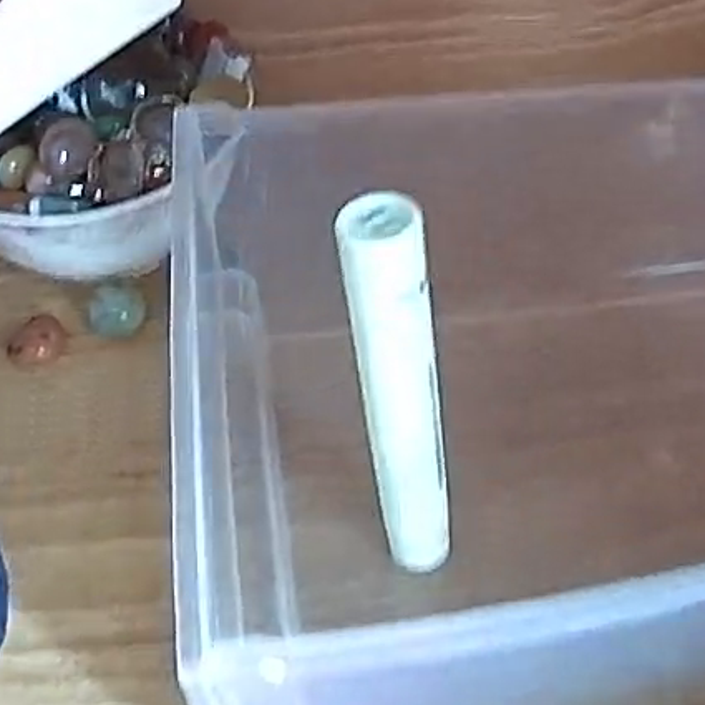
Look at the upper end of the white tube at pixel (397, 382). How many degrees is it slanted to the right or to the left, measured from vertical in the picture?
8 degrees left
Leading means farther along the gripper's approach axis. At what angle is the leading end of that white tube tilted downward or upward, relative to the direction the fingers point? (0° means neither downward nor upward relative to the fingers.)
67 degrees down
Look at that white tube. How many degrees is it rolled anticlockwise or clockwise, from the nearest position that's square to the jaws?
5 degrees anticlockwise
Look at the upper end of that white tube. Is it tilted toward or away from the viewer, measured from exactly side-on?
Toward
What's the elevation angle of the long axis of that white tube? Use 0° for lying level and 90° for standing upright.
84 degrees
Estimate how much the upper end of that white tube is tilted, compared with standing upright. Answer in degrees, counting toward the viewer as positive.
-2
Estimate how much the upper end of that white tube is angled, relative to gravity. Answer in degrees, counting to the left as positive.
5
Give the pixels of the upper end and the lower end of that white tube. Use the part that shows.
(372, 193) and (423, 572)
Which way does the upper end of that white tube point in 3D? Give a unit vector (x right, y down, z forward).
(-0.12, -0.70, -0.70)
